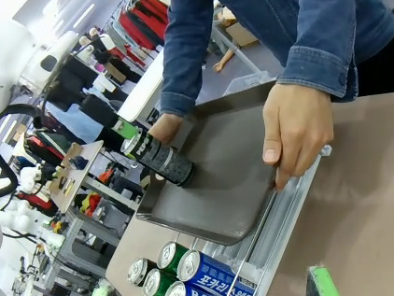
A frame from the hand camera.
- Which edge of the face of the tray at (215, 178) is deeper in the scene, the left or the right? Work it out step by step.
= Normal (right, down, forward): [-0.74, -0.54, -0.40]
Result: the left edge
